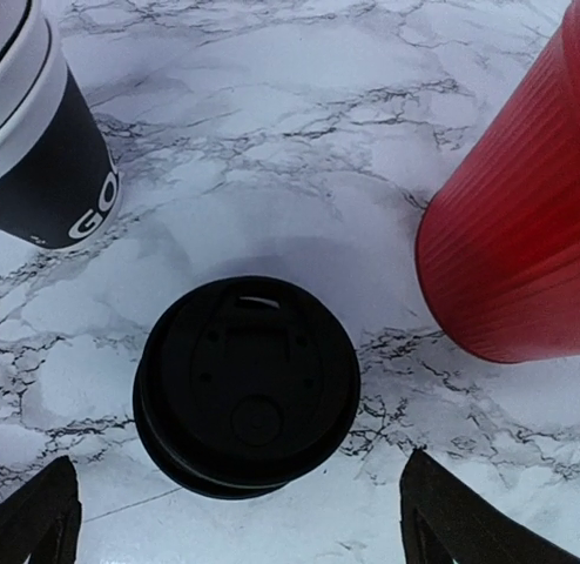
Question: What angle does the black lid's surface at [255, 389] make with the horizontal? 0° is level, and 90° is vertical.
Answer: 16°.

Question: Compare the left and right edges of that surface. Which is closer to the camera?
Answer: Left.

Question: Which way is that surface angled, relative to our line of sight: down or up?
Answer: Up.

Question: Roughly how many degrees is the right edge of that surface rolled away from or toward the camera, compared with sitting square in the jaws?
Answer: 6° away.

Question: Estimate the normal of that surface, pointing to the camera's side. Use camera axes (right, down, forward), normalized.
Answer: x=0.21, y=-0.42, z=-0.88

